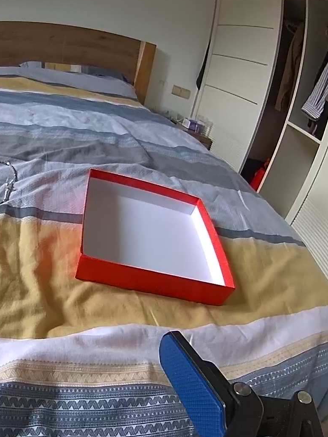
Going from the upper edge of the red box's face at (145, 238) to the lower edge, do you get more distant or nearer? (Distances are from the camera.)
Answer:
nearer
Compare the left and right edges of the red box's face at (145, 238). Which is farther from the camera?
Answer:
the right edge
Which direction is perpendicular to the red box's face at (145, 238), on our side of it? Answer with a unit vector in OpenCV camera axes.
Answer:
(0.39, -0.76, -0.52)
